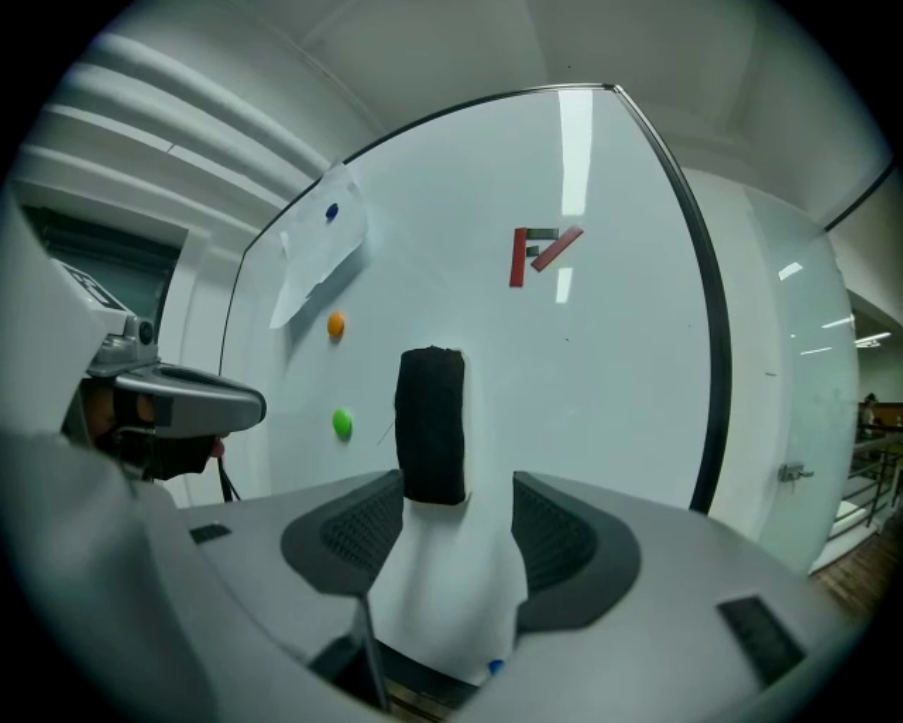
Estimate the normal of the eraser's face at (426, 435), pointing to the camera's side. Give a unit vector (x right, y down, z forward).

[-0.40, -0.11, -0.91]

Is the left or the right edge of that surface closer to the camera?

right

